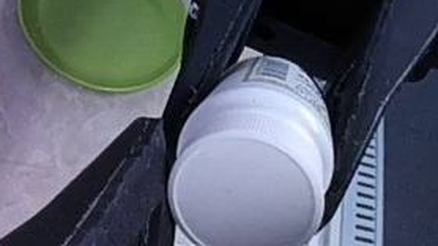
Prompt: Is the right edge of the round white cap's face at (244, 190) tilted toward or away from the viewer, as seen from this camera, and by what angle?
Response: 8 deg toward

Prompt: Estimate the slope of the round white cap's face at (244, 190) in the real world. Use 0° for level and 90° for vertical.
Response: 52 deg

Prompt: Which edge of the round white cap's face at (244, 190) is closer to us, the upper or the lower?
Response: upper

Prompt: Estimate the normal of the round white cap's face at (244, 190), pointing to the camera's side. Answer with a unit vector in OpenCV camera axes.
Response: [-0.17, 0.27, -0.95]

